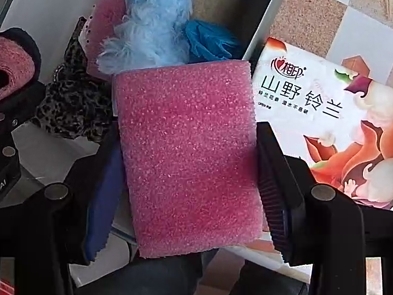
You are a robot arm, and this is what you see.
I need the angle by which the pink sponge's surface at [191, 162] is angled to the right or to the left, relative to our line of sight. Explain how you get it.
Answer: Normal (right, down, forward): [0.05, 0.20, -0.98]
Result: 2 deg right
